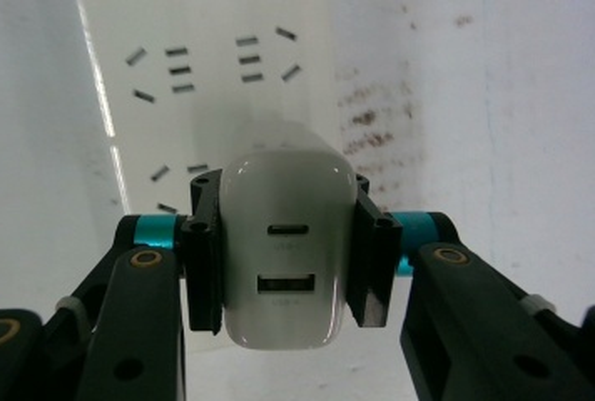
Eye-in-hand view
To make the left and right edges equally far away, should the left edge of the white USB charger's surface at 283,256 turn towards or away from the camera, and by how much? Turn it away from the camera by 5 deg.
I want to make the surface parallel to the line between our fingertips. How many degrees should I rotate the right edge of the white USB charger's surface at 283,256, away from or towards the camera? Turn it away from the camera by 2 deg.
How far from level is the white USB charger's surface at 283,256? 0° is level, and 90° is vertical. 8 deg.
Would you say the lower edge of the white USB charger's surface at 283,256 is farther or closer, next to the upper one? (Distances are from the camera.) Farther.
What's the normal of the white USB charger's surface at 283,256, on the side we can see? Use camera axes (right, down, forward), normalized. (0.13, 0.28, -0.95)
